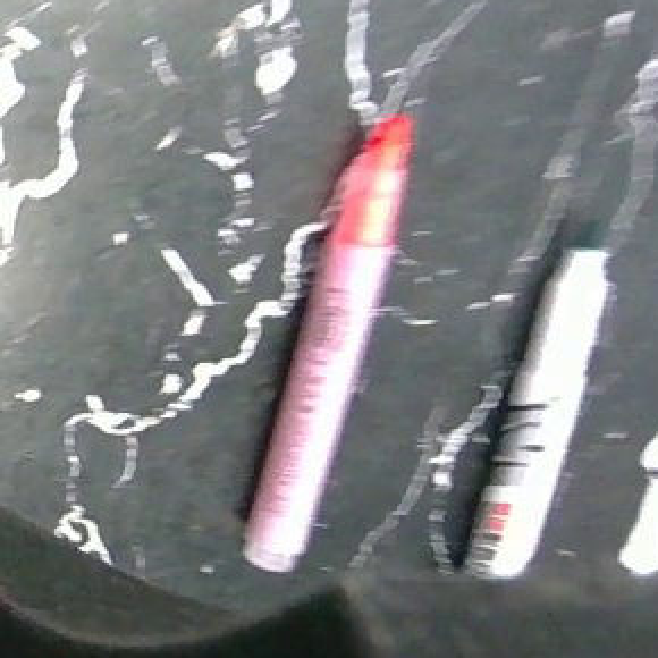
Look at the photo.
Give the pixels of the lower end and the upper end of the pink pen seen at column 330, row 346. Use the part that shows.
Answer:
column 267, row 570 and column 395, row 113
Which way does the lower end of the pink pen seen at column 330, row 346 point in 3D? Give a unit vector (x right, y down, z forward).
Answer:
(-0.23, 0.93, 0.30)
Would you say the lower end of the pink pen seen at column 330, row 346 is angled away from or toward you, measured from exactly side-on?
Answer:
away
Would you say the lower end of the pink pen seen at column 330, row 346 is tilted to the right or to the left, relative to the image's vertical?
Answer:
left
